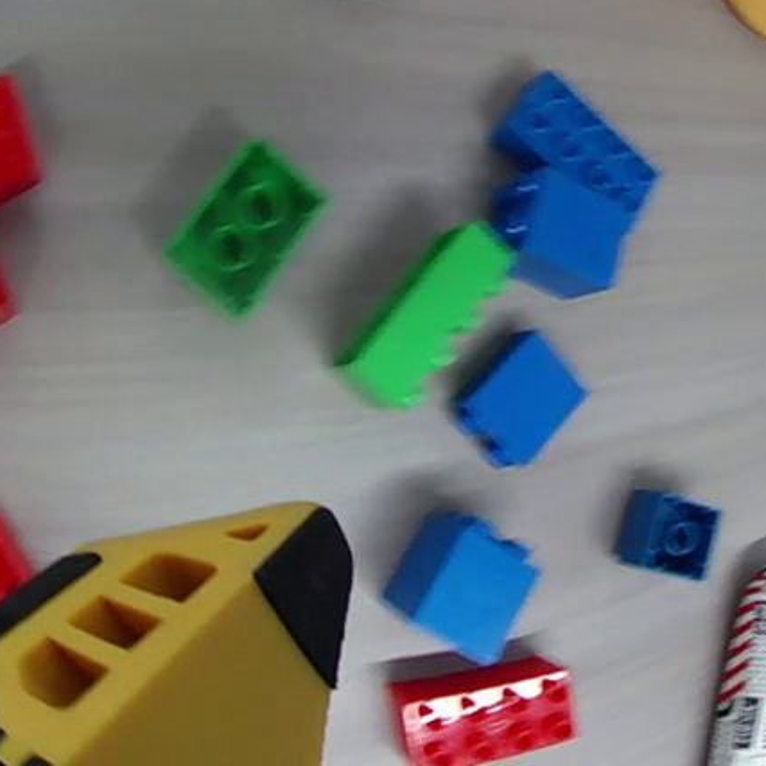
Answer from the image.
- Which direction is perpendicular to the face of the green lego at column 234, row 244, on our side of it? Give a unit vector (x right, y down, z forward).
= (0.38, -0.07, -0.92)
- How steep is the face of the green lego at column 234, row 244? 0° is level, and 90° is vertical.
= 3°.
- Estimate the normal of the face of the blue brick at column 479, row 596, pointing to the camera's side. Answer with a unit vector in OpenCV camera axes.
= (0.33, -0.05, -0.94)
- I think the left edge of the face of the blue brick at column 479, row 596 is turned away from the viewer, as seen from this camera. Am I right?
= No.
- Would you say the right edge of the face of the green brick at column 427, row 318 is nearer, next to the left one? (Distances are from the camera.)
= No.
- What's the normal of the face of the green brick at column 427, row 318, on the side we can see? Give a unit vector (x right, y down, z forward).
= (0.36, -0.01, -0.93)
